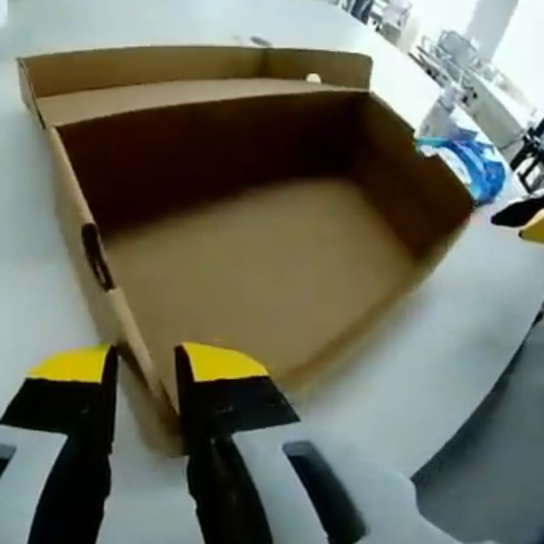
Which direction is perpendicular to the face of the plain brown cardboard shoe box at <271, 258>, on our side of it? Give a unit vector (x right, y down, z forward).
[0.39, -0.47, -0.79]
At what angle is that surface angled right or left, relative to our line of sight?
Right by 27°.
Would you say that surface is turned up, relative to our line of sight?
Yes.
